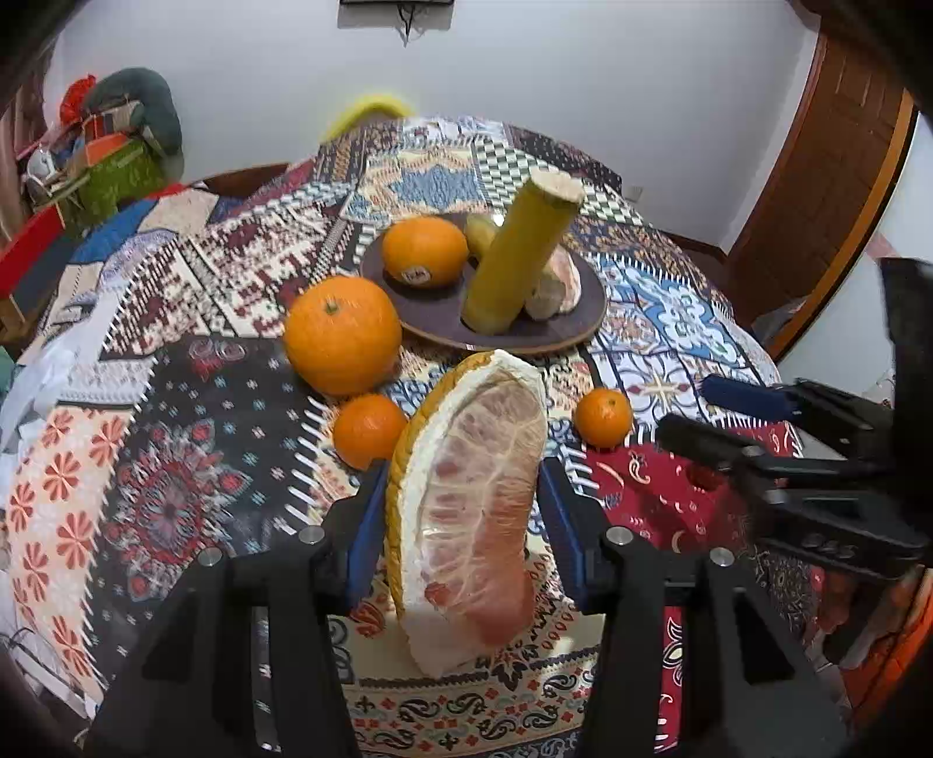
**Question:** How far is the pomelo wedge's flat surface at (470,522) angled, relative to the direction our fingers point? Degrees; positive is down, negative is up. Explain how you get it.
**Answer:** Normal (right, down, forward): x=0.47, y=-0.12, z=-0.87
Fingers: x=-0.01, y=-0.27, z=0.96
Result: -24

